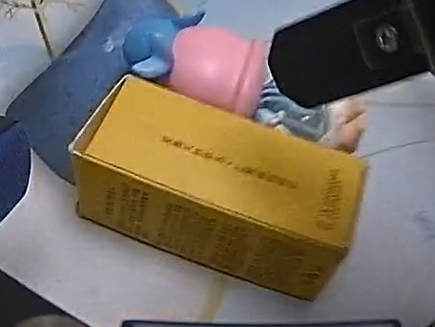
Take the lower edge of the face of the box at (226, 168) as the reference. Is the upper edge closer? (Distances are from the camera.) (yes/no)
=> No
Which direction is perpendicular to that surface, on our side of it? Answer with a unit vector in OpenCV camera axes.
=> [0.16, -0.50, -0.85]
